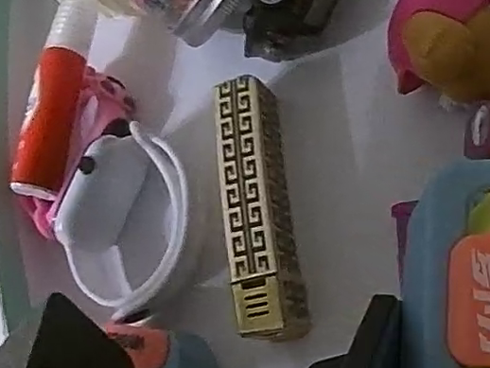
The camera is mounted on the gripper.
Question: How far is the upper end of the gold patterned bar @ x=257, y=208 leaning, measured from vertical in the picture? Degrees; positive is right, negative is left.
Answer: -7

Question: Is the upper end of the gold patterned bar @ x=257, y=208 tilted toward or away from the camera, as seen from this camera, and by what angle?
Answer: away from the camera by 19 degrees

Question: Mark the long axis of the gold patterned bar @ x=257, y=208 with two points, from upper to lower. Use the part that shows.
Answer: x=245, y=75 and x=277, y=341

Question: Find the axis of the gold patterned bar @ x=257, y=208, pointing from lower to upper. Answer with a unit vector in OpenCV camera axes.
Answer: [-0.10, -0.93, 0.35]

